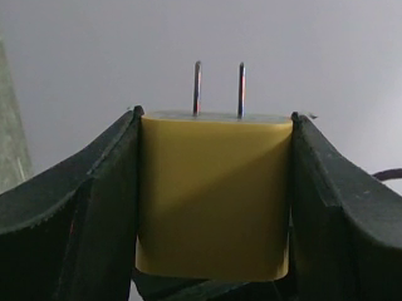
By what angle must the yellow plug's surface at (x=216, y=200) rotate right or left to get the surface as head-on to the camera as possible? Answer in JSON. {"turn": "right", "degrees": 3}
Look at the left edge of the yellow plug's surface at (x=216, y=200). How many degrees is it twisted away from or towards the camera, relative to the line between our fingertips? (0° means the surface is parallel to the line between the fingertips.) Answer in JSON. {"direction": "none", "degrees": 0}
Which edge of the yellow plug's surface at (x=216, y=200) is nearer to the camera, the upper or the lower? The upper edge.
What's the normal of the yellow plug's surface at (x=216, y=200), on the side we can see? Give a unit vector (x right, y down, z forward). [-0.08, 0.20, -0.98]
